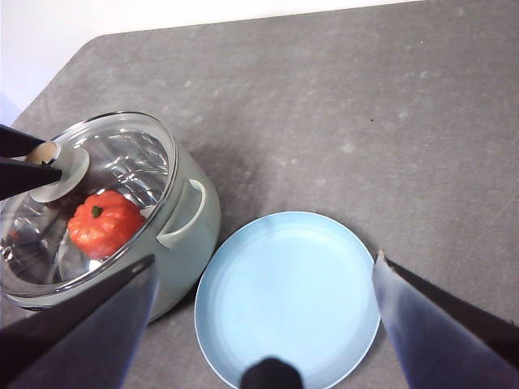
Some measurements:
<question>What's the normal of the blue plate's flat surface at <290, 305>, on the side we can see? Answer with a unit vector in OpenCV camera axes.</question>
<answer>(-0.31, -0.56, -0.77)</answer>
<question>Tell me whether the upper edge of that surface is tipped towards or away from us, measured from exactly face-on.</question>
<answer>away</answer>
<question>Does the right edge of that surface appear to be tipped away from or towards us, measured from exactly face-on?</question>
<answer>towards</answer>
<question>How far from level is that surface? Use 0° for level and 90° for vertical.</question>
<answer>0°</answer>
